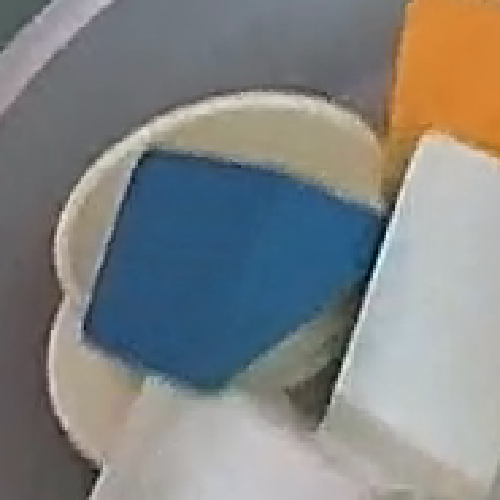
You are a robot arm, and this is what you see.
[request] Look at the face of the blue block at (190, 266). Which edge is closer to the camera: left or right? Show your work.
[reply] Normal (right, down, forward): x=-0.61, y=-0.32, z=-0.73
Result: The right edge
